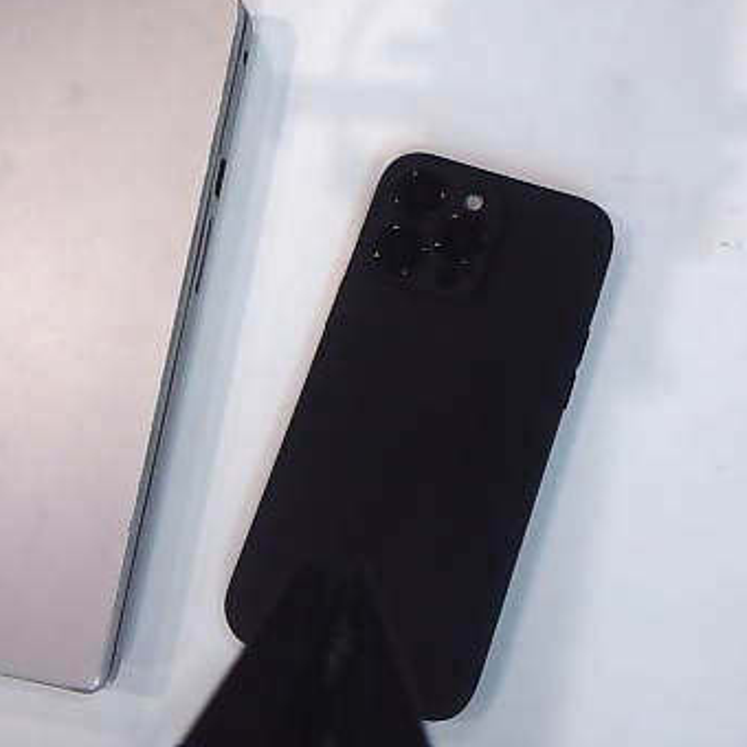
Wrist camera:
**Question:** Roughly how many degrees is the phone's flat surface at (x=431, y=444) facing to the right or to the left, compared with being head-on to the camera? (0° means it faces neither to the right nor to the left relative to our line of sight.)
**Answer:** 1° to the left

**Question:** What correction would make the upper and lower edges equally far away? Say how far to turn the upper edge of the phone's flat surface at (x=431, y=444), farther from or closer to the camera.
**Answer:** 0°

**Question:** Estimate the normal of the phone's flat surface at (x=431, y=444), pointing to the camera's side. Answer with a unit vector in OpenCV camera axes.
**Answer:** x=-0.08, y=-0.07, z=-0.99

